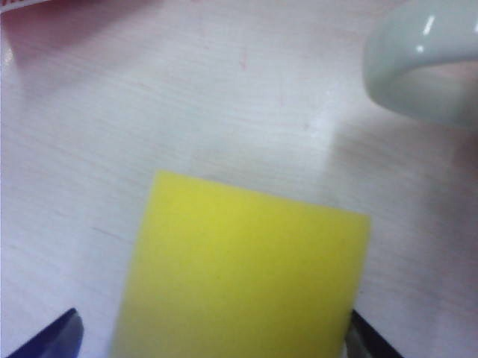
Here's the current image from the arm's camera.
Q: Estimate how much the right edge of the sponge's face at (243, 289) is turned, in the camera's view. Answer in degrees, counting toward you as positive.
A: 9
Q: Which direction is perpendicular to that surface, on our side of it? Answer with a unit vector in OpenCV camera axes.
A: x=-0.16, y=-0.16, z=-0.97
